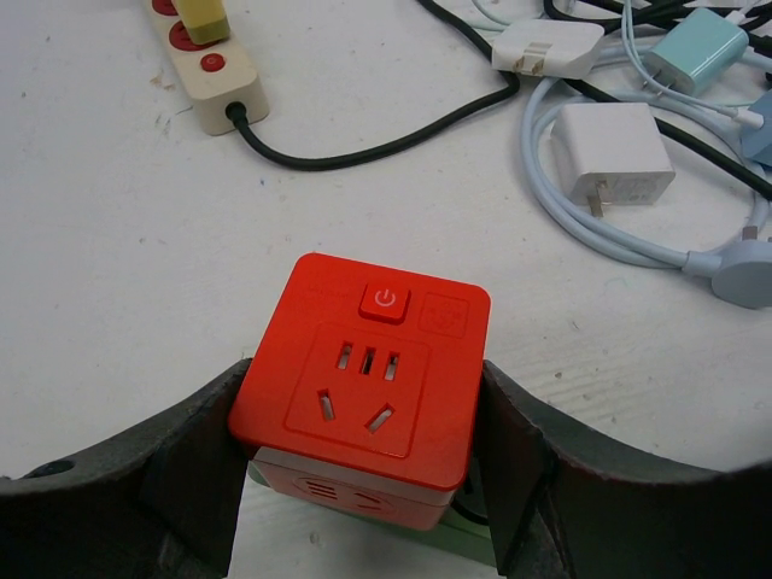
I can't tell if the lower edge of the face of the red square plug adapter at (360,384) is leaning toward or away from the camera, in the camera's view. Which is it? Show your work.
Normal (right, down, forward): [0.00, -0.48, -0.88]
Result: toward
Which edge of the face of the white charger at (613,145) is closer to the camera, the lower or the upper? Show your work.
Normal (right, down, forward): [-0.04, -0.46, -0.89]
Result: lower
